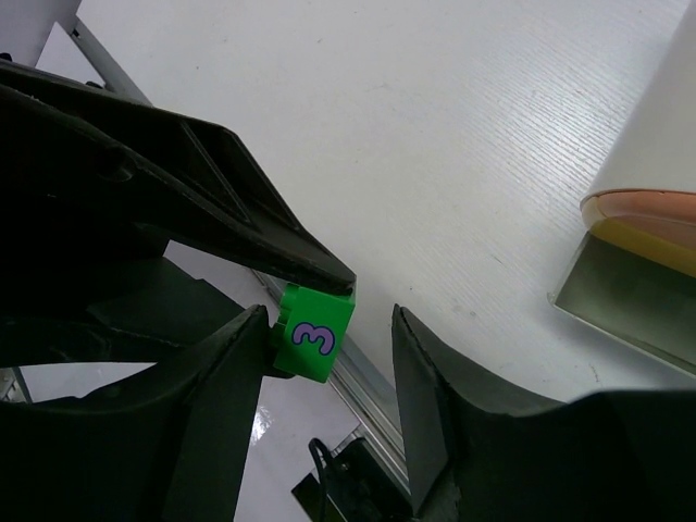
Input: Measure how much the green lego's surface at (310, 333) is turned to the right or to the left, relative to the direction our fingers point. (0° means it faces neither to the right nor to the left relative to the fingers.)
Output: 2 degrees to the left
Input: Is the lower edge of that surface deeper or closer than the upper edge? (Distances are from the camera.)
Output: deeper
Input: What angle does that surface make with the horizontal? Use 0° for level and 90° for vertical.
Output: 31 degrees
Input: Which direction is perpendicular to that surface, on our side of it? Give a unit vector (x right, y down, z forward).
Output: [-0.04, 0.28, -0.96]
